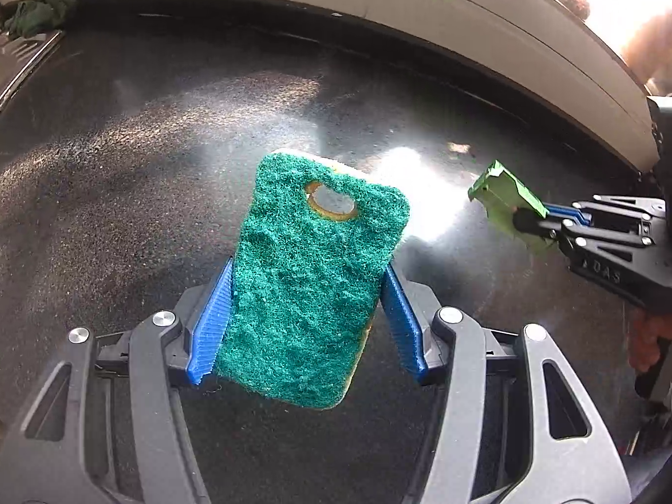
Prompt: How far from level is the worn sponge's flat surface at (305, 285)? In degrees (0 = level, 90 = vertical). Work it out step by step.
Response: Normal (right, down, forward): (0.04, 0.03, -1.00)
Up: (0.23, -0.28, -0.93)
Result: 21 degrees

